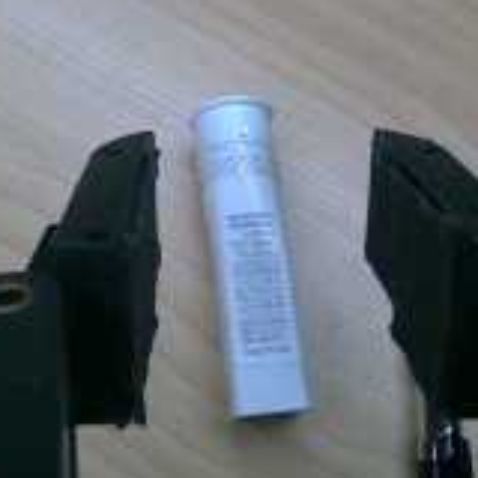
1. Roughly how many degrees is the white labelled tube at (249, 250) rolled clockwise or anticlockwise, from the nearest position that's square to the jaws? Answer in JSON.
{"direction": "anticlockwise", "degrees": 8}
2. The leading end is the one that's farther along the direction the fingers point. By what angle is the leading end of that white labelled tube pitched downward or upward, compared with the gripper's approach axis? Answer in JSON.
{"direction": "up", "degrees": 47}
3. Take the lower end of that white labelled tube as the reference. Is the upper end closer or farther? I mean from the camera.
Farther
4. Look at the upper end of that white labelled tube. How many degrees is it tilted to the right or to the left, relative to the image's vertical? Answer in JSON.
{"direction": "left", "degrees": 8}
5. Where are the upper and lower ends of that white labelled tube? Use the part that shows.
(229, 96) and (272, 416)
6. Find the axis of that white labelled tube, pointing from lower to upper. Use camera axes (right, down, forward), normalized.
[-0.12, -0.96, 0.27]
